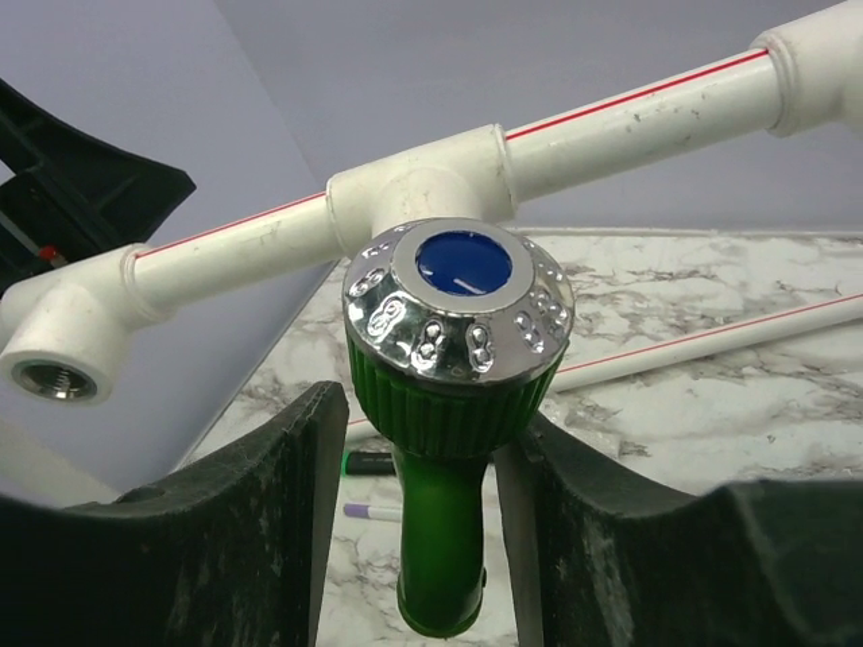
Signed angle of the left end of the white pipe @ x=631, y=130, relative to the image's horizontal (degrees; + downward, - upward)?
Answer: 18
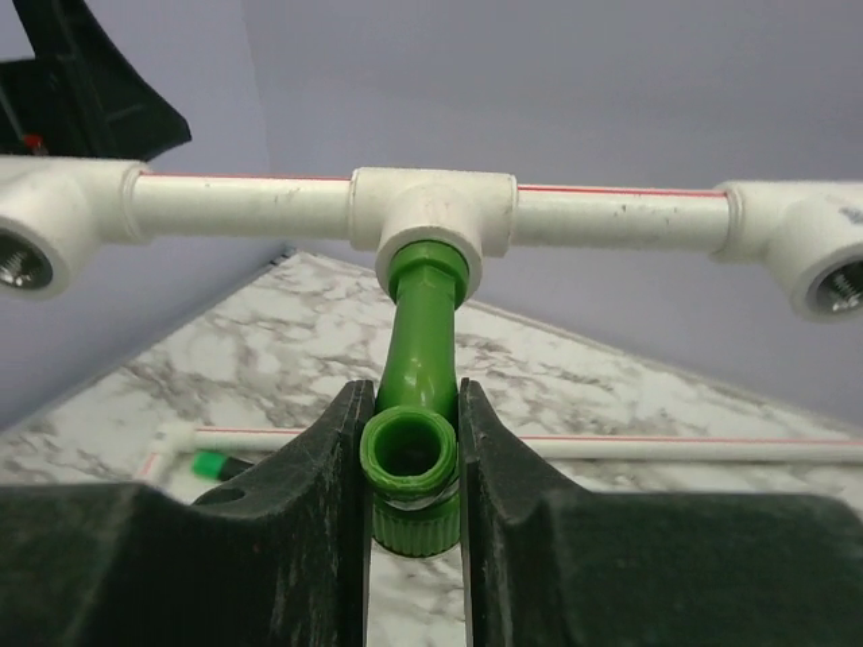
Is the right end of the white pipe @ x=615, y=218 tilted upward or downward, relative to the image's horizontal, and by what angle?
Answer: 3 degrees downward
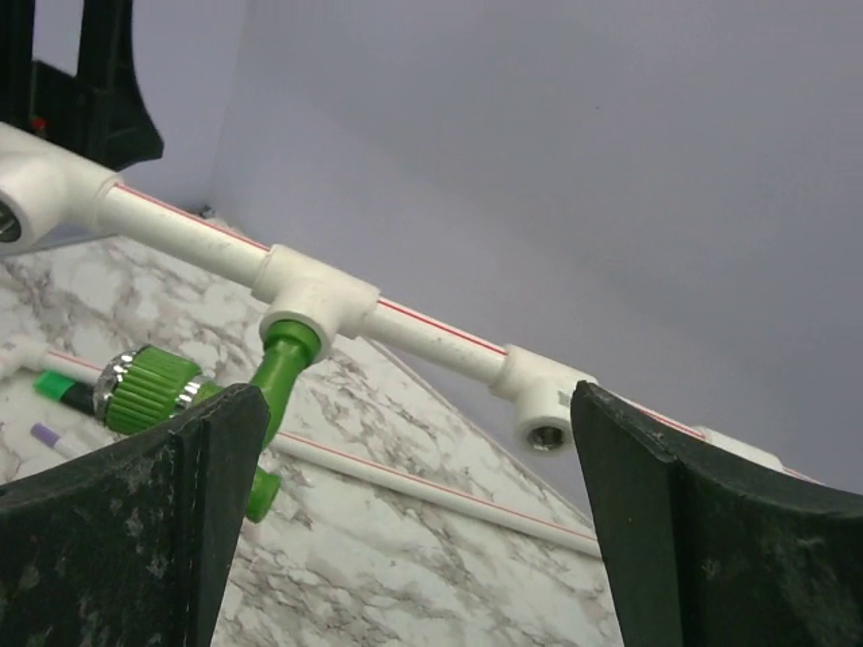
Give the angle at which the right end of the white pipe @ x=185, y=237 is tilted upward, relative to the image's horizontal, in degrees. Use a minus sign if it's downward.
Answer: -24
